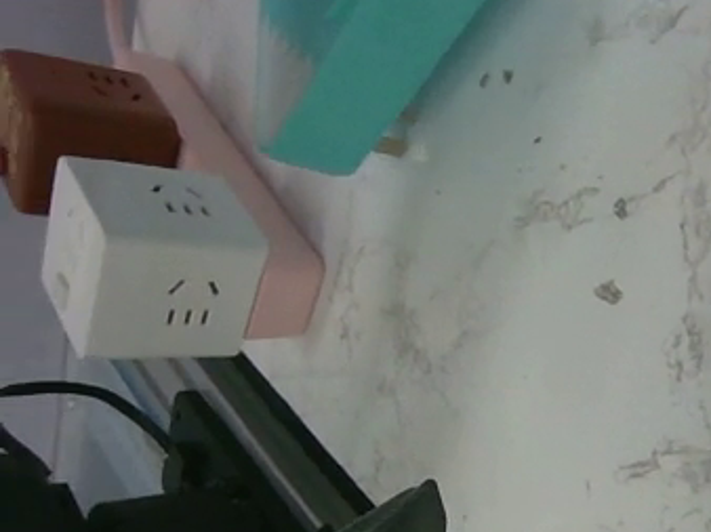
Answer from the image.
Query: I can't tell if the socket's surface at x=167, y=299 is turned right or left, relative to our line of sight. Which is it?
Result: Right.
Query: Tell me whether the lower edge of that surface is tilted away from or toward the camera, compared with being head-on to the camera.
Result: Away.
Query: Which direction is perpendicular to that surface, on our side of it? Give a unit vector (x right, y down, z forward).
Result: x=0.38, y=0.55, z=-0.75
